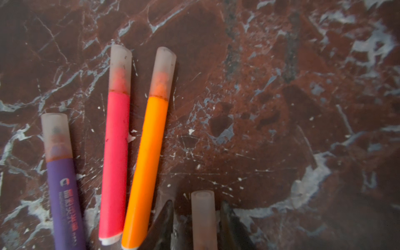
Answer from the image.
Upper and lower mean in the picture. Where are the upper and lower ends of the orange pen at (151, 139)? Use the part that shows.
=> (167, 48) and (132, 249)
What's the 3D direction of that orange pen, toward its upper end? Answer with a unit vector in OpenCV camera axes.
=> [0.15, -0.98, 0.12]
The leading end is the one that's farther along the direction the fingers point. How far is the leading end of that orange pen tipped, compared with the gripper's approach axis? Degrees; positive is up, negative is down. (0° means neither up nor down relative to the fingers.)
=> 57
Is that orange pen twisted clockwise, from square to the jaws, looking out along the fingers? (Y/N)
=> Y
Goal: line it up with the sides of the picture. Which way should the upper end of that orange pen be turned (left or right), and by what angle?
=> turn it 10° left
